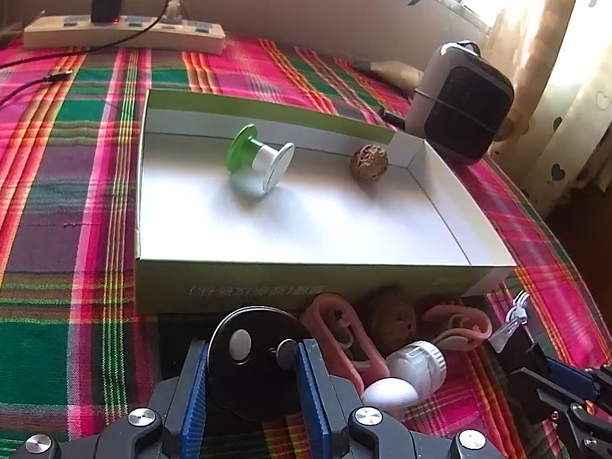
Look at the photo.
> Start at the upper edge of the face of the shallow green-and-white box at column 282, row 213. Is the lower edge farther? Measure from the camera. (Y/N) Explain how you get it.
Normal (right, down, forward): (0.37, -0.67, -0.64)
Result: N
